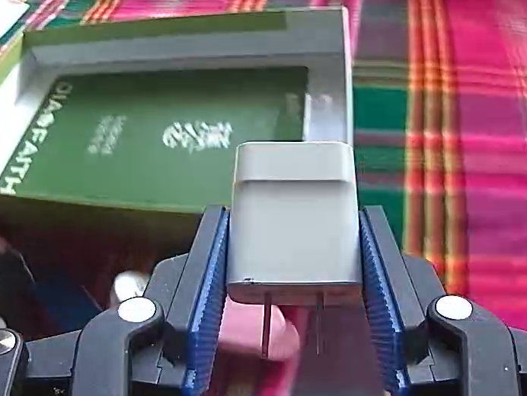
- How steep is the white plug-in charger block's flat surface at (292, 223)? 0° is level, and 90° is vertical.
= 8°
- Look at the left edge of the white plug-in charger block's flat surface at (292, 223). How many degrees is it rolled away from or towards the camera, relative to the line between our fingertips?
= 0°
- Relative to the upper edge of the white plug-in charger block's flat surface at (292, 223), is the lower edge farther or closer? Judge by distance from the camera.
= closer
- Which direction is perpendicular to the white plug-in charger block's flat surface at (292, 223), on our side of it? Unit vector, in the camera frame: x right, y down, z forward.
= (-0.03, -0.50, -0.87)
